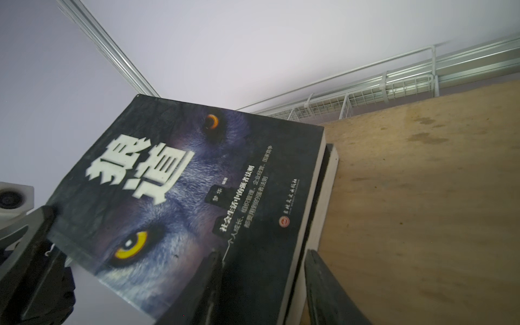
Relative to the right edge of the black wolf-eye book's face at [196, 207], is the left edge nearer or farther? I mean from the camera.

farther

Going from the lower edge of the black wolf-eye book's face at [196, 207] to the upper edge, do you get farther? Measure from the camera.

yes

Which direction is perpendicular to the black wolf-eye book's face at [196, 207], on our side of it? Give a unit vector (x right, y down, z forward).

[-0.19, -0.45, -0.87]

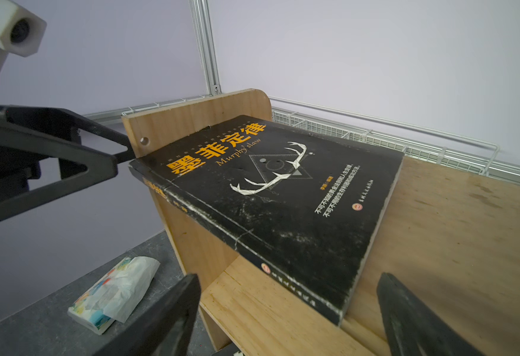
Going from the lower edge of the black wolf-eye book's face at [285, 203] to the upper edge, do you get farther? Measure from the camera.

yes

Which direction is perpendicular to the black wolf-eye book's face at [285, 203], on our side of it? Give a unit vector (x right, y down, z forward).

[-0.10, -0.82, -0.56]

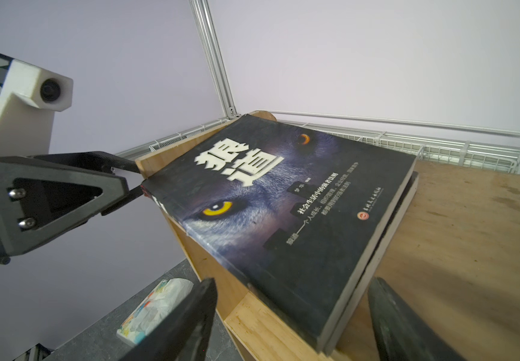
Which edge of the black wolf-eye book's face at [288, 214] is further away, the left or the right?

left

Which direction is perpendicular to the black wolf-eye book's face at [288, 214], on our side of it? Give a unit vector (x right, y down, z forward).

[-0.24, -0.75, -0.62]

